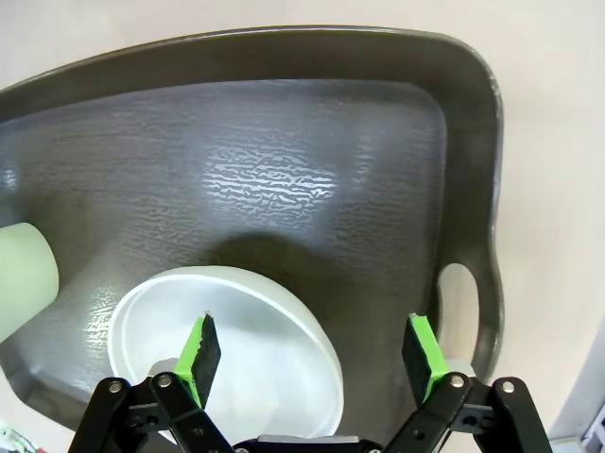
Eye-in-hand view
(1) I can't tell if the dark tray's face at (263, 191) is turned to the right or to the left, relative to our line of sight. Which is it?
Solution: Left
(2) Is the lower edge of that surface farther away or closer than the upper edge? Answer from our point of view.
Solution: Farther away
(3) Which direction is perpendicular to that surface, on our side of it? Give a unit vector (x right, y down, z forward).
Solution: x=-0.13, y=0.24, z=-0.96
